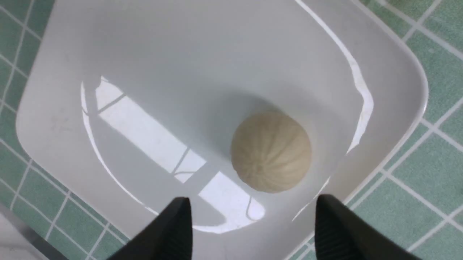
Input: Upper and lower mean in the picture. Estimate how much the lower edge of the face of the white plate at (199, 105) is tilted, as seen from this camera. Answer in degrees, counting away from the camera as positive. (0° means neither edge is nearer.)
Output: 11
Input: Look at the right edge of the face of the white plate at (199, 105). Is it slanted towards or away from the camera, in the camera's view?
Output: Towards the camera
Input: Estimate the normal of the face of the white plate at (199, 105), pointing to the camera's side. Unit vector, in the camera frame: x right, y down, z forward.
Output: [-0.35, 0.24, -0.90]
